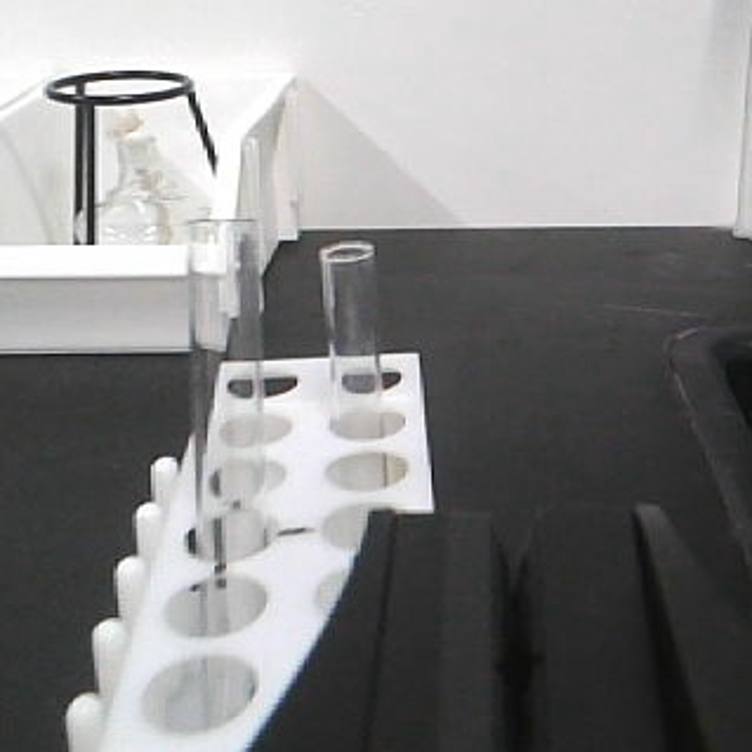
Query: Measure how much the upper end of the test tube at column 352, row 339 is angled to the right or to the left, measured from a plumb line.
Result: 0°
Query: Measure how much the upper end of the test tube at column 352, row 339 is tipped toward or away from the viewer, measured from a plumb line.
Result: toward by 11°
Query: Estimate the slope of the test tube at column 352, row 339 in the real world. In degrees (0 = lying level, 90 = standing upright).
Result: 79°
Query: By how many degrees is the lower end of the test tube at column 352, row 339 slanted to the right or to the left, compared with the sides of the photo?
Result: right by 3°
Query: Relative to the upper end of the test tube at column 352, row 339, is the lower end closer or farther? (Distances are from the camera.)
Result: farther
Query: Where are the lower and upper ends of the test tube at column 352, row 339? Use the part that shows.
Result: column 357, row 438 and column 346, row 241
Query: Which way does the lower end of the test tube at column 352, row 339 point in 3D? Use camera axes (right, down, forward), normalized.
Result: (0.04, 0.81, 0.59)
